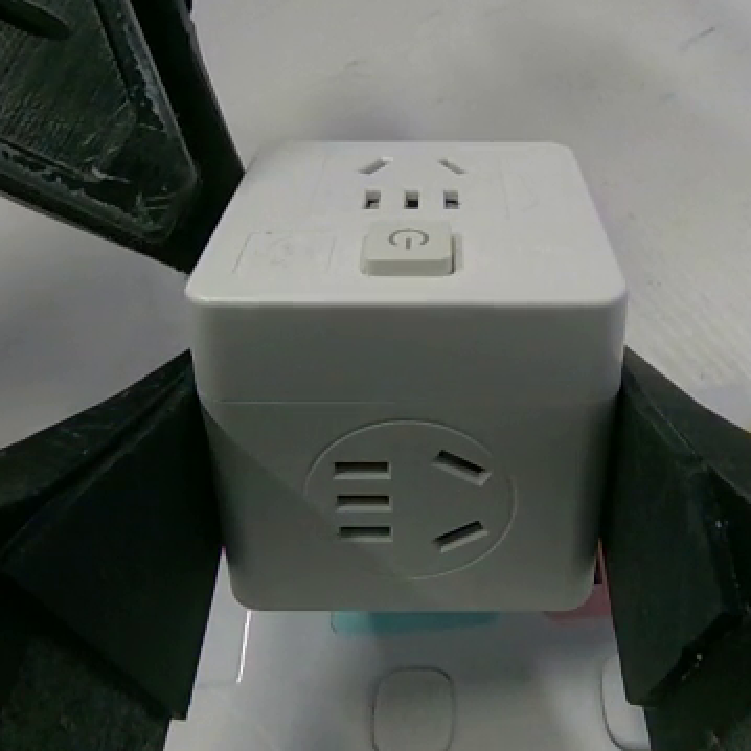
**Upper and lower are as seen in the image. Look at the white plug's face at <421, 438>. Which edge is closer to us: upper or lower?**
The upper edge.

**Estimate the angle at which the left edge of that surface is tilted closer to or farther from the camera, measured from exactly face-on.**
Farther from the camera by 2°.

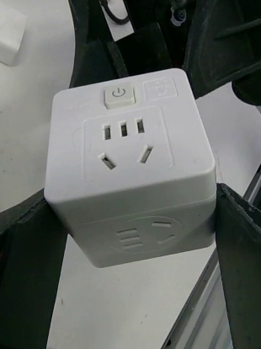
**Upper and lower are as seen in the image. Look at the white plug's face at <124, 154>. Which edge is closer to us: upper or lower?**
The lower edge.

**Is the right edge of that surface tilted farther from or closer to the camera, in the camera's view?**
Closer to the camera.

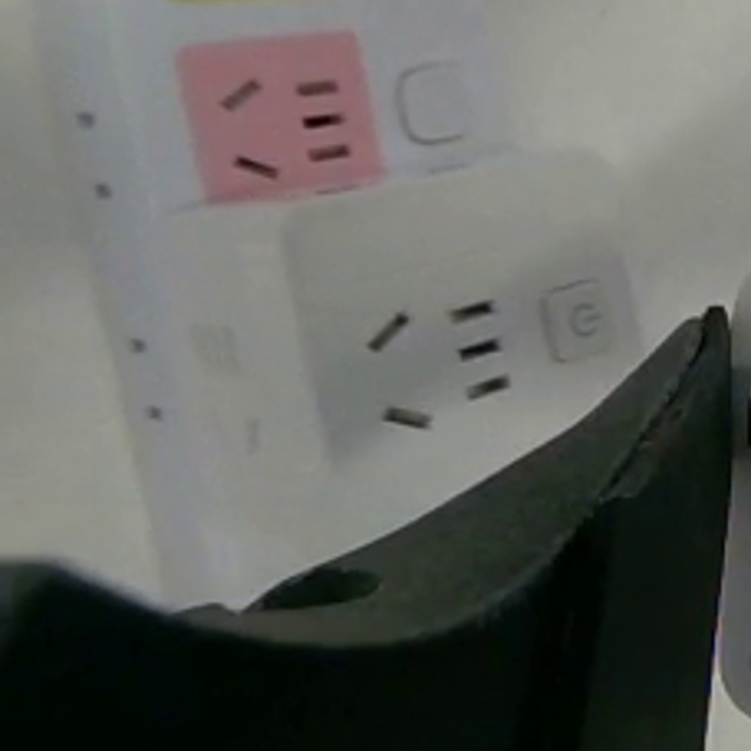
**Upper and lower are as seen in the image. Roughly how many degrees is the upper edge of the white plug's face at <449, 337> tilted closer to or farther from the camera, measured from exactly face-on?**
Closer to the camera by 3°.

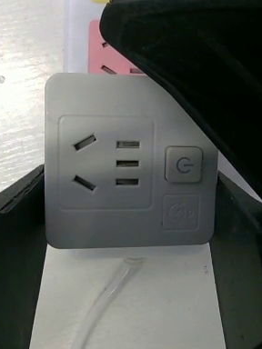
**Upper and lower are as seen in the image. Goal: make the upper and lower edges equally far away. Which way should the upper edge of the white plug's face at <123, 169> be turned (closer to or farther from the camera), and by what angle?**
Turn it farther from the camera by 9°.

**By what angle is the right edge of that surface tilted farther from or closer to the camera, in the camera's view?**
Farther from the camera by 5°.

